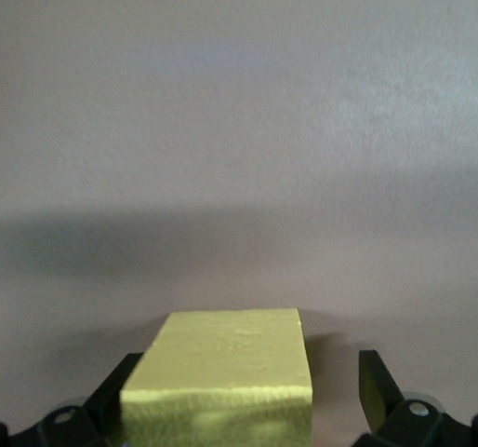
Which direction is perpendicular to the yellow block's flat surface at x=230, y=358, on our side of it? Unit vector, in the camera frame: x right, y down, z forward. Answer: x=-0.02, y=-0.99, z=-0.13
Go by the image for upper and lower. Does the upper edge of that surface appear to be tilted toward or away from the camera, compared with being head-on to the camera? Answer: away
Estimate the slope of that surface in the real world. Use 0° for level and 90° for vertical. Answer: 90 degrees
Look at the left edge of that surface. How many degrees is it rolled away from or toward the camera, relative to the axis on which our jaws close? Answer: 0 degrees
